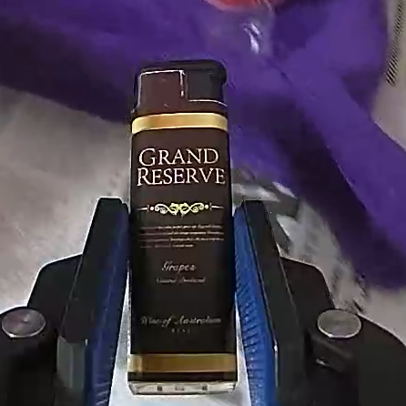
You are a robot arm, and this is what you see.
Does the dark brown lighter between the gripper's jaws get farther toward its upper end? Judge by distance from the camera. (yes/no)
yes
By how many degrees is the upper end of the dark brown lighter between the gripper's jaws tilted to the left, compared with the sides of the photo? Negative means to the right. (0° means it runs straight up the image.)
0
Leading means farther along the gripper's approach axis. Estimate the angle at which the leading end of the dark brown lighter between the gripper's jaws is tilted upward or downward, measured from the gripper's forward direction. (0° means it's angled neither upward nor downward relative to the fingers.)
45 degrees up
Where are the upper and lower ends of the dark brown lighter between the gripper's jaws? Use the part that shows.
column 179, row 61 and column 181, row 394
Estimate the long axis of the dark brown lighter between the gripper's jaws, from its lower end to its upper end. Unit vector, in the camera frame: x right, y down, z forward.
[-0.02, -0.96, 0.29]
